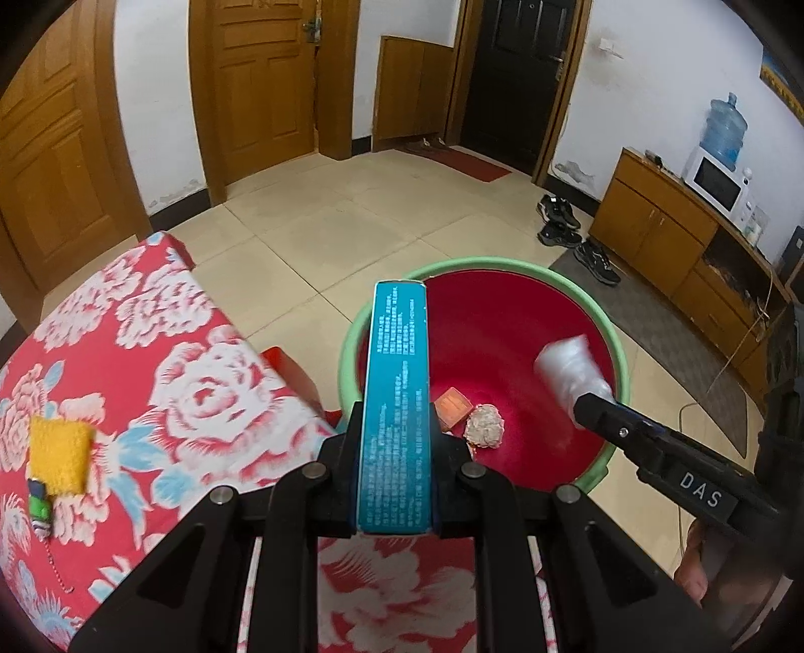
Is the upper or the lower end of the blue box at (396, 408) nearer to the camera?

lower

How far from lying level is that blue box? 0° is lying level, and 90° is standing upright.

4 degrees

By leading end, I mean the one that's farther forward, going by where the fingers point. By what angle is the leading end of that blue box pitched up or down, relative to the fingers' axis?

up by 39 degrees

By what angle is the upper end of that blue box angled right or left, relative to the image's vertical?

right by 2 degrees

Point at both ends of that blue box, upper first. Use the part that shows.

(399, 280) and (392, 535)

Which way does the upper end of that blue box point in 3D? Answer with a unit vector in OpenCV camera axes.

(0.02, -0.80, 0.59)

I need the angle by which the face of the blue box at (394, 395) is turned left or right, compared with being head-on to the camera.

left by 1 degree

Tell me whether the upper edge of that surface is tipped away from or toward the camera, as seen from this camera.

away

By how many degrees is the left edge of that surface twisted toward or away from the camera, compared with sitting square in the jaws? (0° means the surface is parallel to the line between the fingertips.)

away by 1 degree

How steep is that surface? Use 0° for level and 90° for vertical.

6 degrees

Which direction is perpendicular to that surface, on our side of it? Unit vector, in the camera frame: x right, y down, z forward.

(0.00, -0.60, -0.80)

